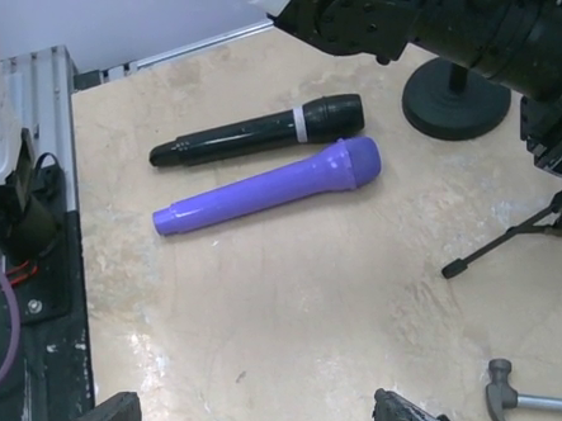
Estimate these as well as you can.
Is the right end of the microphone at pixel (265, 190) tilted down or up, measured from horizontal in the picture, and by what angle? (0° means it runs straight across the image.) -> up by 17 degrees
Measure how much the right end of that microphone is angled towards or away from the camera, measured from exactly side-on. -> towards by 5 degrees
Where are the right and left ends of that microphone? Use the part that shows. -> (379, 155) and (155, 225)
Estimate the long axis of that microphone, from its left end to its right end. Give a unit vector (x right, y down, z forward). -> x=0.96, y=-0.29, z=-0.07
